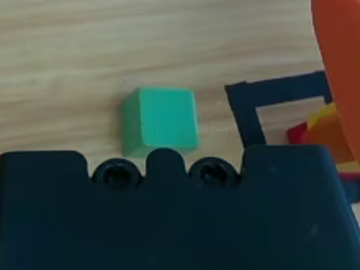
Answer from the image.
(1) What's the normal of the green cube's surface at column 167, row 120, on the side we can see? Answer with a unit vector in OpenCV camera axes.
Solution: x=0.35, y=-0.27, z=-0.90
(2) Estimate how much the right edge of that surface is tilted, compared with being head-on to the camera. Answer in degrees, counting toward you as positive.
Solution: -21
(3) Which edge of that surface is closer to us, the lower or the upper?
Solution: lower
